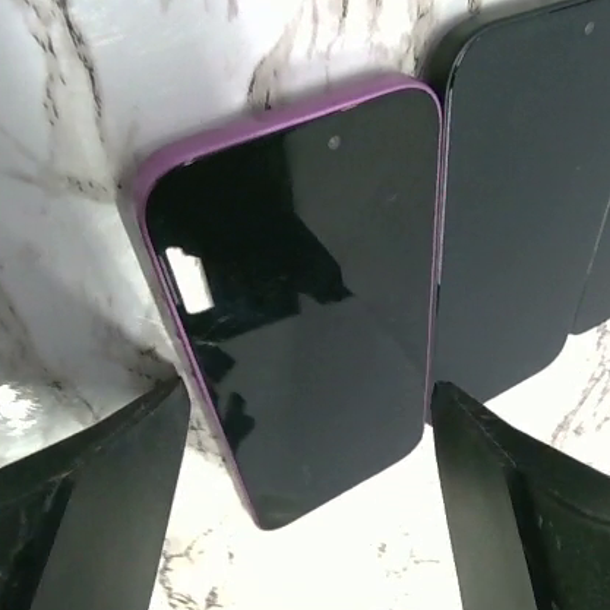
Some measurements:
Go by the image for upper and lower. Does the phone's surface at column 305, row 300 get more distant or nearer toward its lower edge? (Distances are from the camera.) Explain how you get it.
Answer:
Normal (right, down, forward): x=0.47, y=0.54, z=-0.70
Result: More distant.
